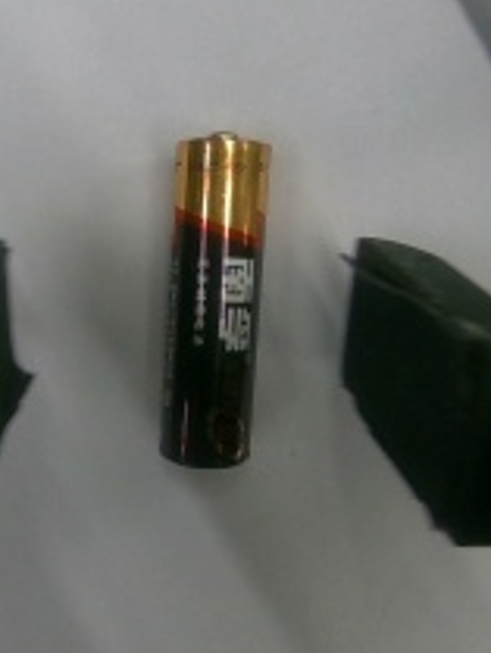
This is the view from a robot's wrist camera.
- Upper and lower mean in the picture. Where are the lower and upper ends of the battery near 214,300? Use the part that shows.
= 198,467 and 229,132
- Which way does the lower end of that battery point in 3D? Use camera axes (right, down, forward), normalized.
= x=-0.10, y=0.99, z=0.12
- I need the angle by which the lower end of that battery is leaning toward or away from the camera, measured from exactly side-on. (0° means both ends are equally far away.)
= 5 deg away from the camera
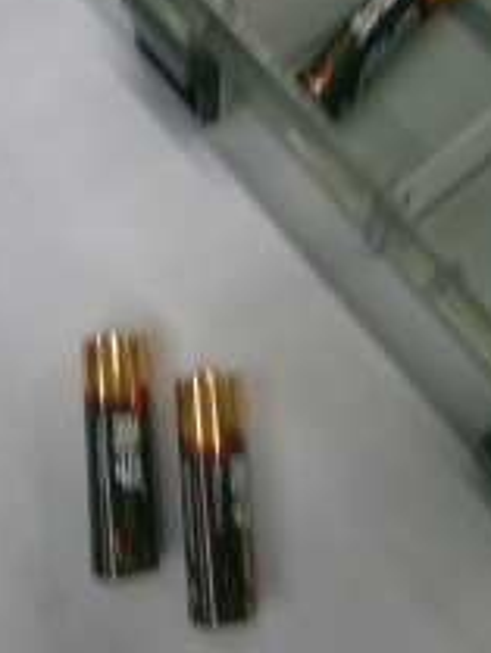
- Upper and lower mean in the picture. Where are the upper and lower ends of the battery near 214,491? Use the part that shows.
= 204,369 and 224,625
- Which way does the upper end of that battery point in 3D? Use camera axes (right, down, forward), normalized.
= x=-0.09, y=-0.99, z=0.09
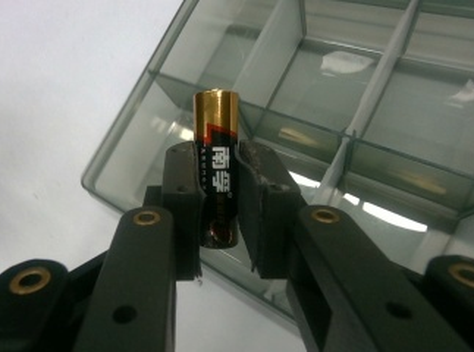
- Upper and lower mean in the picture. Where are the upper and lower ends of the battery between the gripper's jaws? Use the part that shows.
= 214,89 and 222,247
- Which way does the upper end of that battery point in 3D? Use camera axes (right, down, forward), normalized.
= x=-0.04, y=-0.97, z=-0.24
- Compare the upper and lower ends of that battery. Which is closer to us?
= the upper end
